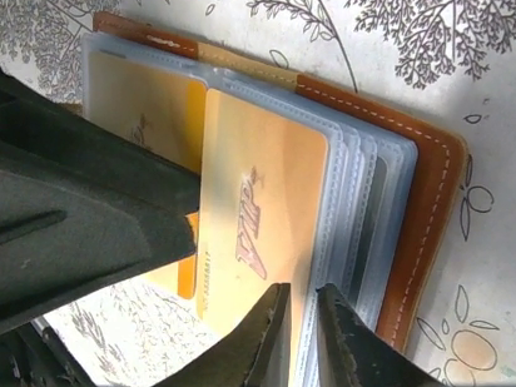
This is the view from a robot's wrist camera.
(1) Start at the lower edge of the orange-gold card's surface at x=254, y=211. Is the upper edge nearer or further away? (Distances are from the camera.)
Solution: Nearer.
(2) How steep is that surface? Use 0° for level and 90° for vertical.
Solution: 1°.
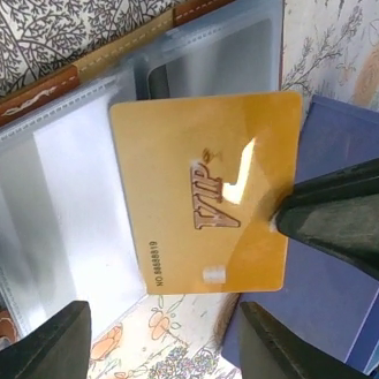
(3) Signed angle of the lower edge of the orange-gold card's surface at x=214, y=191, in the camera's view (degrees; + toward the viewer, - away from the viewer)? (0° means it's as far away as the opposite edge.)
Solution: -36
